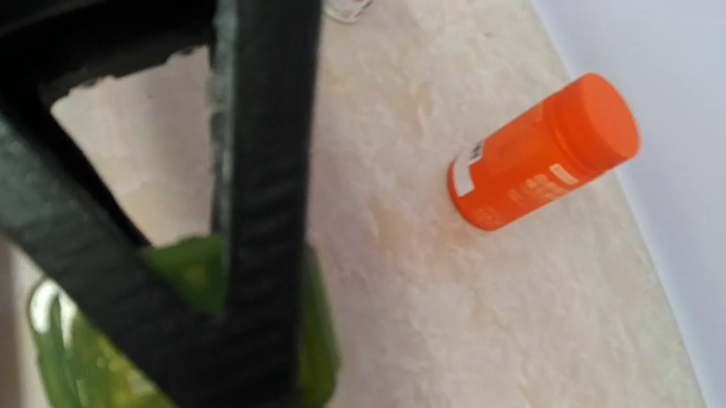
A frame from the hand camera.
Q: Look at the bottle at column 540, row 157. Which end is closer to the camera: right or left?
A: the right end
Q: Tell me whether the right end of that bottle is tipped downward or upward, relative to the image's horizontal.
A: upward
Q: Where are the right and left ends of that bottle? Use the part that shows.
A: column 626, row 103 and column 458, row 210
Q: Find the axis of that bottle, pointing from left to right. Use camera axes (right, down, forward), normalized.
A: [0.55, -0.43, -0.71]
